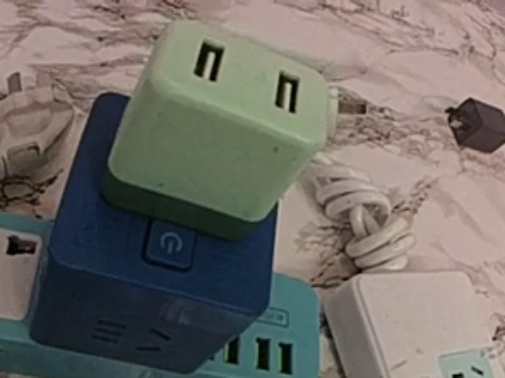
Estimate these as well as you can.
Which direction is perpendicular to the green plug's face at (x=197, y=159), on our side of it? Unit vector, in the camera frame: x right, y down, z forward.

x=-0.11, y=0.77, z=-0.63

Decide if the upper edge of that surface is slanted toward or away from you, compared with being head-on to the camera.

toward

